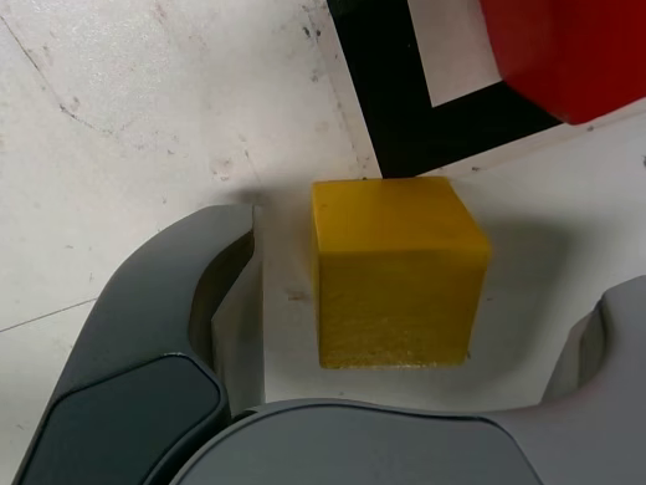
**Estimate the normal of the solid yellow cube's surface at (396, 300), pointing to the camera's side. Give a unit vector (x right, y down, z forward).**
[0.06, 0.39, -0.92]

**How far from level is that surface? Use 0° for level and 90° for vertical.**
9 deg.

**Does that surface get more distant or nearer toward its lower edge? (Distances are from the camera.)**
More distant.

